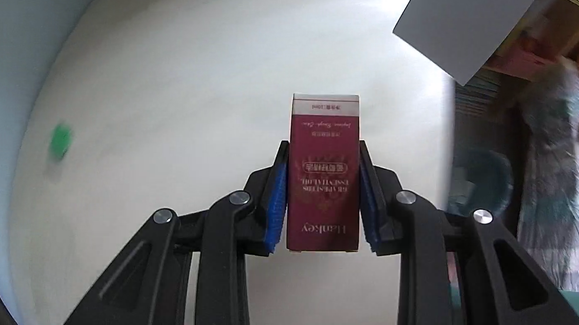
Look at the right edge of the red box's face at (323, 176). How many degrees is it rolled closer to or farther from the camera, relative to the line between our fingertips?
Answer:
2 deg closer to the camera.
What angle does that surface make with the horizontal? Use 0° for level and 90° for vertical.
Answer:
4 deg.
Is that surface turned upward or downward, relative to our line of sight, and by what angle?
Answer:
4 deg upward.
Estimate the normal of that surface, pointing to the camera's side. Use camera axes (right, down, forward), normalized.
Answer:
(-0.15, -0.12, -0.98)
